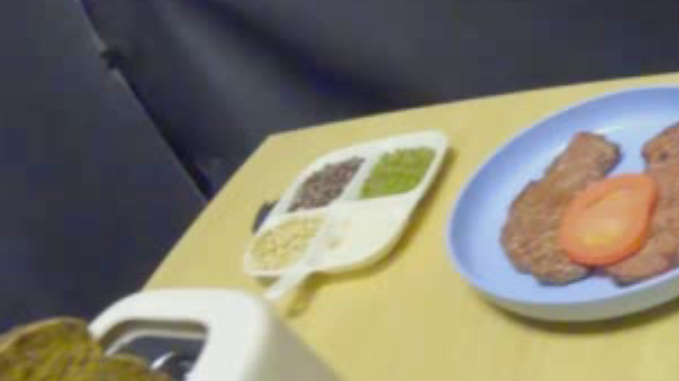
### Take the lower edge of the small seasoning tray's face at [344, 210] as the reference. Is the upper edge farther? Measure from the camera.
Yes

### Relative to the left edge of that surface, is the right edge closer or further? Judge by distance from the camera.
Closer

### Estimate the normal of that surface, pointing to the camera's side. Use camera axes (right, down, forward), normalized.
x=-0.49, y=-0.75, z=-0.44

